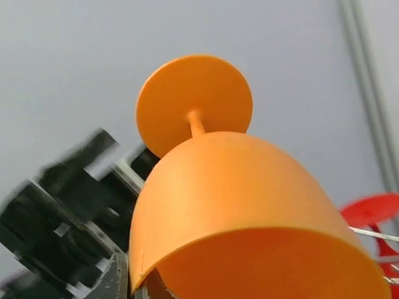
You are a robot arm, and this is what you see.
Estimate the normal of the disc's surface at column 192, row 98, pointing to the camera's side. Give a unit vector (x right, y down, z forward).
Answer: [-0.04, 0.19, -0.98]
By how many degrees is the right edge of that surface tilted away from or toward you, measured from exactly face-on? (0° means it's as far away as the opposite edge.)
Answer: toward by 3 degrees
